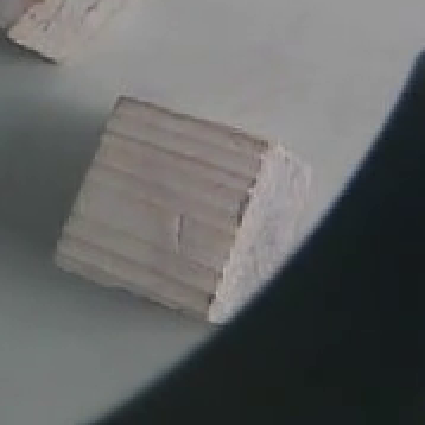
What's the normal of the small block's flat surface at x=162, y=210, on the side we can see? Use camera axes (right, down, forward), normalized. x=-0.34, y=-0.14, z=-0.93
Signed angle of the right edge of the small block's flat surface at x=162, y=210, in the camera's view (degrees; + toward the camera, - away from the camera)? 22
